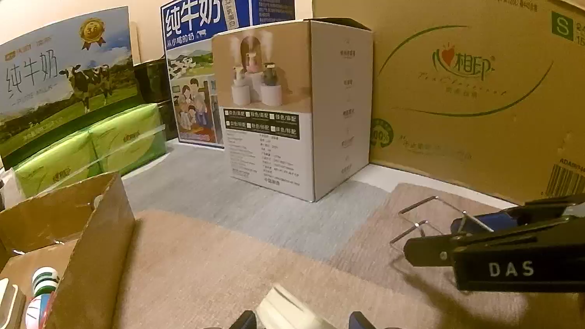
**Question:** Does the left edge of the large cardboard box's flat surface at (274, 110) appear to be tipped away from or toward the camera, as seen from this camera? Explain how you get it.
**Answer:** Normal (right, down, forward): (-0.60, 0.33, -0.73)
Result: Away from the camera

